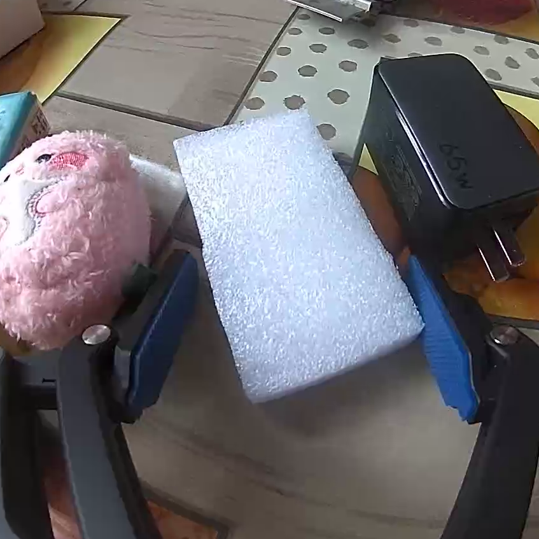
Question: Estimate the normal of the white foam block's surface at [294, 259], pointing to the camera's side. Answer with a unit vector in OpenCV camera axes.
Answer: [-0.04, -0.37, -0.93]

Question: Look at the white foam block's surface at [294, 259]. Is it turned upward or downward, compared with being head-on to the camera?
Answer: Up

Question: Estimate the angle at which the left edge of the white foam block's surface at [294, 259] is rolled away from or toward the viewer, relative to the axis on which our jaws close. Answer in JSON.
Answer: {"direction": "toward", "degrees": 1}

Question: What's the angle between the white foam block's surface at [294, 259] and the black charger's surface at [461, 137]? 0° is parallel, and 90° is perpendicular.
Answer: 3 degrees

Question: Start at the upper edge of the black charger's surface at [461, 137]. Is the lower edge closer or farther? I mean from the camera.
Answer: Closer

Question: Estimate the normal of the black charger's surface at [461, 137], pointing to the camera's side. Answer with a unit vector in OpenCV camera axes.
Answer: [-0.08, -0.36, -0.93]

